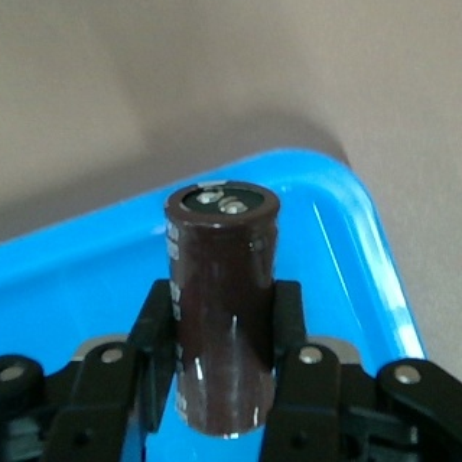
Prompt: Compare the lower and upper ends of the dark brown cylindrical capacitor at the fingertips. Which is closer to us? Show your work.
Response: Ends: upper (223, 183); lower (224, 437)
Axis, lower to upper (right, down, forward): x=-0.01, y=-0.92, z=-0.39
Result: The upper end.

